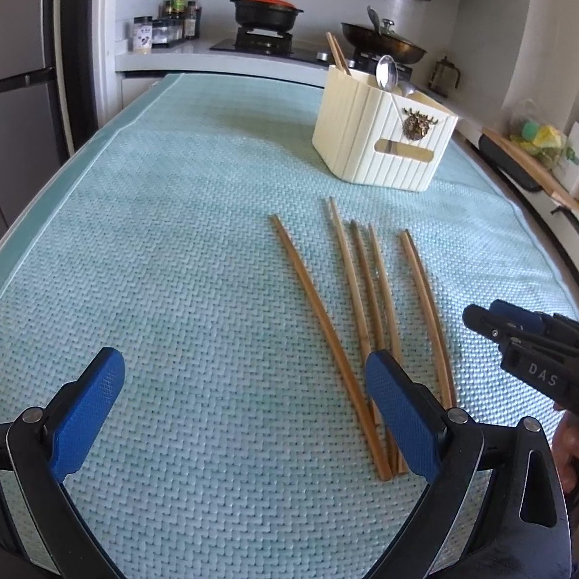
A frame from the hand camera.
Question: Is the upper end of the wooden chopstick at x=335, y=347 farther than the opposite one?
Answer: Yes

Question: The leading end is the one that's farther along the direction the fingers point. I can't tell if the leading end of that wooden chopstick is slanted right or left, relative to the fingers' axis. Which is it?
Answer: Left

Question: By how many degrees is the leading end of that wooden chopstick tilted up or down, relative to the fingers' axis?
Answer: Up by 33 degrees

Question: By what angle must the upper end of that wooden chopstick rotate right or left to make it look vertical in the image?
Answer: Turn it right by 23 degrees

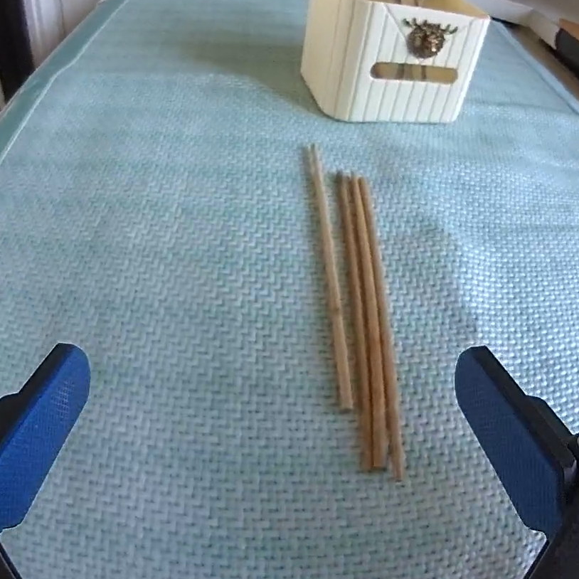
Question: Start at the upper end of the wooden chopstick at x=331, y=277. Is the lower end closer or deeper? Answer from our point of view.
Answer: Closer

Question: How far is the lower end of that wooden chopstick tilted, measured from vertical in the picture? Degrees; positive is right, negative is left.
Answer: 7

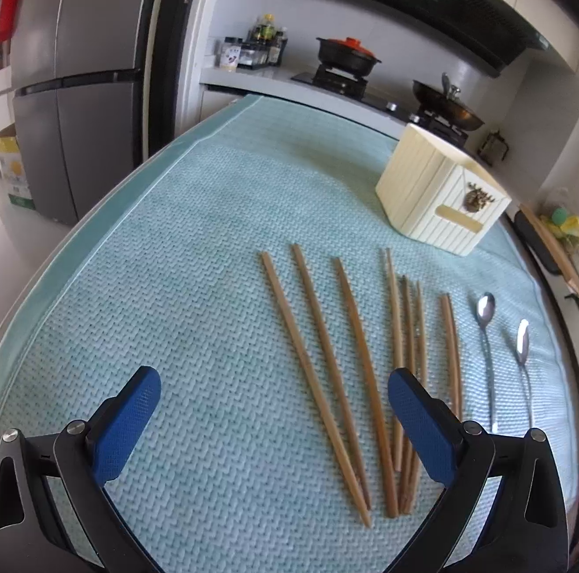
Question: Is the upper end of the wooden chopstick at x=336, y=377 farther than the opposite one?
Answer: Yes

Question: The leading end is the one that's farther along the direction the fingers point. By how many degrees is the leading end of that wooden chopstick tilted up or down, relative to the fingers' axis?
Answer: Up by 40 degrees

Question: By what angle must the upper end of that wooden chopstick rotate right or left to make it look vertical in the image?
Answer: Turn it right by 16 degrees

